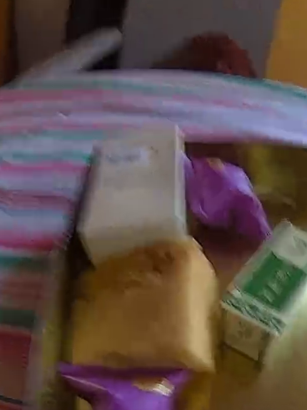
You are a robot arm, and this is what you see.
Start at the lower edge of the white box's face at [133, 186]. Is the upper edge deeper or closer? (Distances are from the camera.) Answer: Deeper
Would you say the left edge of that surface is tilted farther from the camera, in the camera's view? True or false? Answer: True
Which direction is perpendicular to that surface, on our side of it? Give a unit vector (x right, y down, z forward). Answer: [-0.13, -0.76, -0.64]
